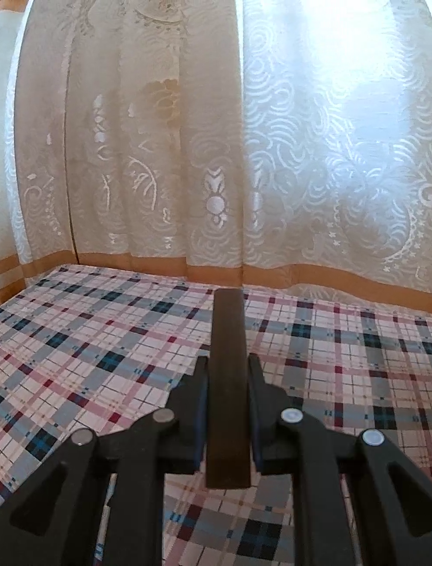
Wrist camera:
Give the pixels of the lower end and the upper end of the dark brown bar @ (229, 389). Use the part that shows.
(228, 489) and (229, 288)
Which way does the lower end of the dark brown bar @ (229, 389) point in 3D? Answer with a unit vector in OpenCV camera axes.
[-0.04, 0.69, -0.73]
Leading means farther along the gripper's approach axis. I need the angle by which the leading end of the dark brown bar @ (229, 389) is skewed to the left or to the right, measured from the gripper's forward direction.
To the right by 1°.
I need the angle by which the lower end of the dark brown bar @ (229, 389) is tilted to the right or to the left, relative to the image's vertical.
0°.
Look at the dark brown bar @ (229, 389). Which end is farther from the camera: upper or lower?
The upper end.
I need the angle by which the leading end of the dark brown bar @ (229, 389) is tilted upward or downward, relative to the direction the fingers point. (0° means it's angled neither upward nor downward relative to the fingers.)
Upward by 31°.
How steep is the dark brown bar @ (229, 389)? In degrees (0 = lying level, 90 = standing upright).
17°.
